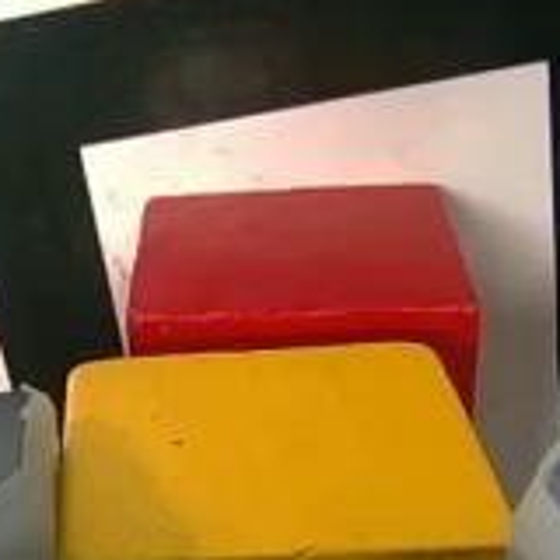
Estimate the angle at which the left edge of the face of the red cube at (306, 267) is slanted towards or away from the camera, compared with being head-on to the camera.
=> 2° away
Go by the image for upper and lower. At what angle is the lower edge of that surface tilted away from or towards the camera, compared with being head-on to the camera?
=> 68° towards
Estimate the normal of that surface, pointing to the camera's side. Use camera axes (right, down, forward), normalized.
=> (-0.02, -0.92, -0.39)
